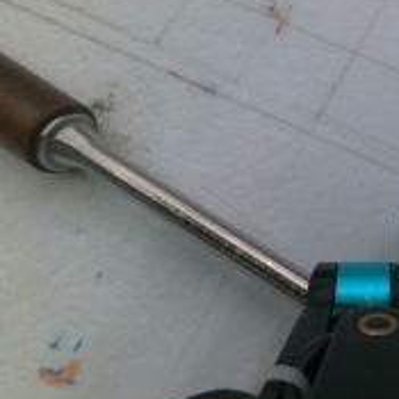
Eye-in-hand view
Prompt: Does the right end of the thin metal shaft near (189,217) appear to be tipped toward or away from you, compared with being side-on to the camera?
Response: toward

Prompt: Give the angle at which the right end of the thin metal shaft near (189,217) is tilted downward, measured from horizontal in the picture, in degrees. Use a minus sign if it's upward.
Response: 31

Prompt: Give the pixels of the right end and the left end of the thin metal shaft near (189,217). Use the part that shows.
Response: (309,291) and (46,129)

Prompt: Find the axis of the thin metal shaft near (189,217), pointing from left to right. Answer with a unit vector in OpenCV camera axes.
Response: (0.76, 0.49, -0.42)

